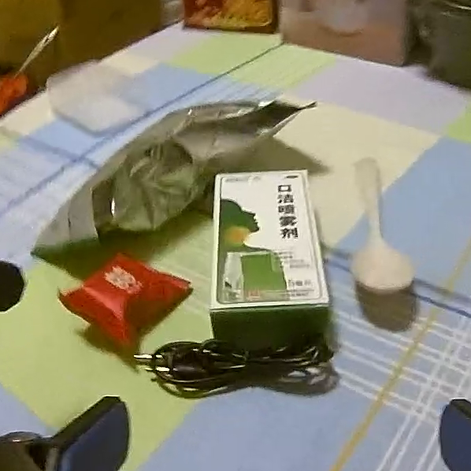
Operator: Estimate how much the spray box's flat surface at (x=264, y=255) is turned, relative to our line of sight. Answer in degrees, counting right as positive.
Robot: 0
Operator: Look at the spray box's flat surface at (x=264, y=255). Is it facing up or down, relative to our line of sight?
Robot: up
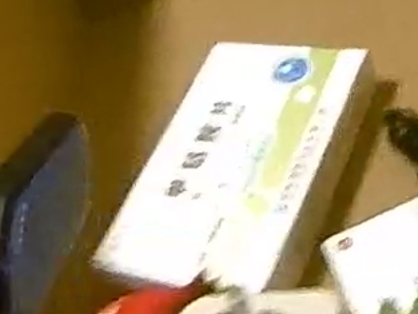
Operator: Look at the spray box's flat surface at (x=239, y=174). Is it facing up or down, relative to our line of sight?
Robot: up
